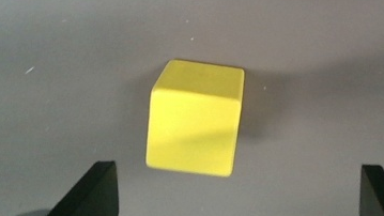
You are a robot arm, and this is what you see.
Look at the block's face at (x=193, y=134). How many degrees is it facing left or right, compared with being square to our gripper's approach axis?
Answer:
Right by 2 degrees.
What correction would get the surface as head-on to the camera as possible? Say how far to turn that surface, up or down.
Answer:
Turn it up by 28 degrees.
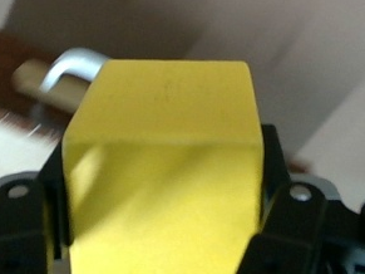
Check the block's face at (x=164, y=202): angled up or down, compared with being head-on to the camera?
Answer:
Down.
